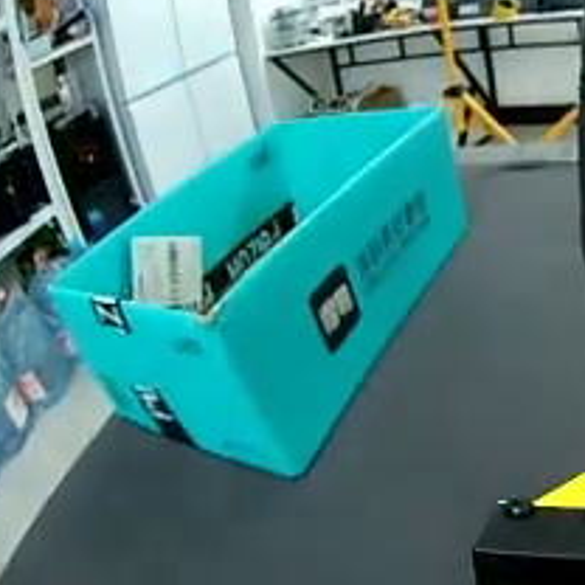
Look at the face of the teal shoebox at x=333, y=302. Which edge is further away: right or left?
right
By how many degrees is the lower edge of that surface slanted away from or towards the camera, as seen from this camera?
4° away
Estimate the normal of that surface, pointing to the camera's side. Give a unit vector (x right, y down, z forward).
x=0.73, y=0.04, z=-0.68
